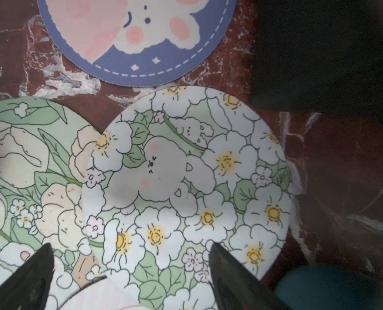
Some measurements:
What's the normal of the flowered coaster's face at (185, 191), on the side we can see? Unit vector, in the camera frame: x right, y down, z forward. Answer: [0.35, -0.02, -0.94]
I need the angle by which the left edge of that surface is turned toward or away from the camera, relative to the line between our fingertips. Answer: 1 deg toward
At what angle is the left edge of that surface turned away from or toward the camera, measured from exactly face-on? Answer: 19 deg toward
